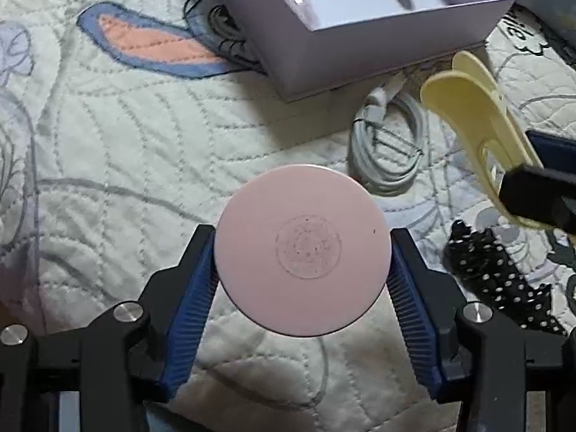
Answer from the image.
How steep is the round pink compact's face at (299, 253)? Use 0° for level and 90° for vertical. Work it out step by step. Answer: Normal (right, down, forward): (0.05, -0.22, -0.97)
Up: (0.27, -0.42, -0.87)
Result: 18 degrees
